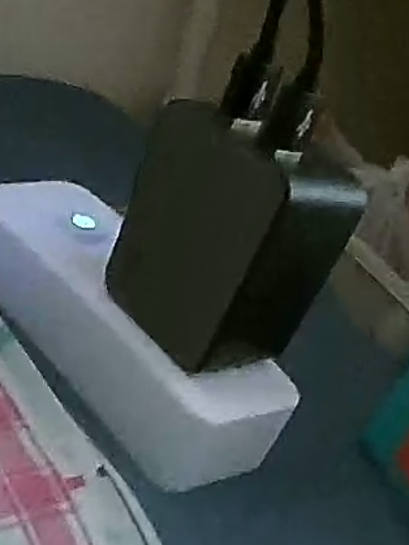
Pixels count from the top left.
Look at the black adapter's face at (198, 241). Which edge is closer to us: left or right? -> Right
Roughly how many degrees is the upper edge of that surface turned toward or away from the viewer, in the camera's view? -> Toward by 8°
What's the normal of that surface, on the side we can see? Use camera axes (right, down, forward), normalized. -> x=-0.61, y=0.13, z=-0.78
